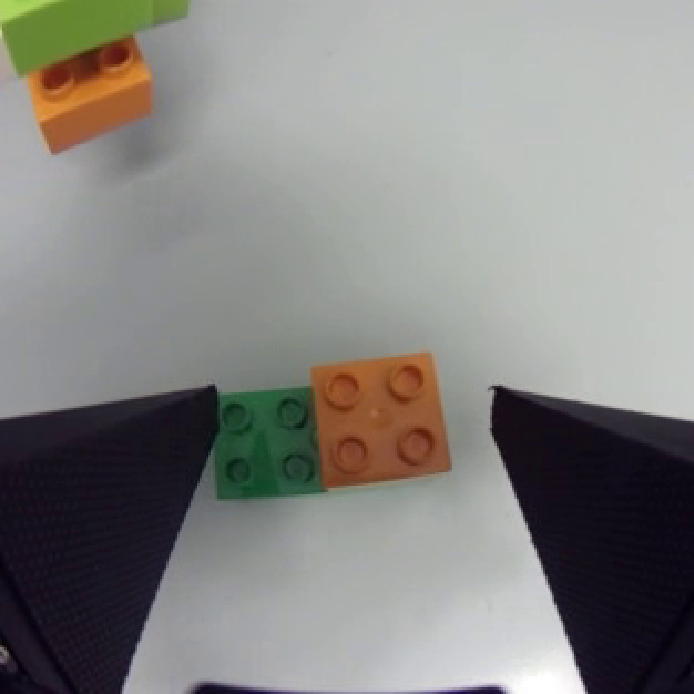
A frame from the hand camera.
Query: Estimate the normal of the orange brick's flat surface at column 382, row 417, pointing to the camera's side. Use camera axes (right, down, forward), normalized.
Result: x=-0.04, y=-0.32, z=-0.95
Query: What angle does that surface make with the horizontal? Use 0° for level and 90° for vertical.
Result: 0 deg
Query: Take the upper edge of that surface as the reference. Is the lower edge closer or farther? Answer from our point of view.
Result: closer
